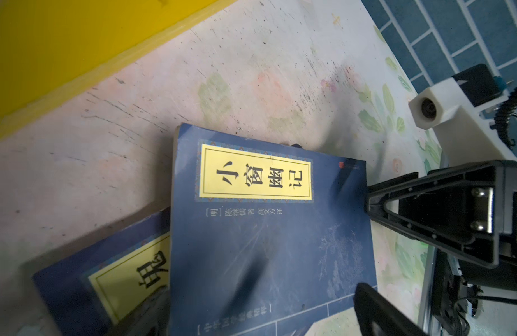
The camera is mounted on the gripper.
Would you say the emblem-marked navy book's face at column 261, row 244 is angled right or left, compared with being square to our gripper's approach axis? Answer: right
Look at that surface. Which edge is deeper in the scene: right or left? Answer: right
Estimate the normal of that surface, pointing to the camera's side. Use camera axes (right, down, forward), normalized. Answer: x=0.50, y=-0.19, z=-0.84
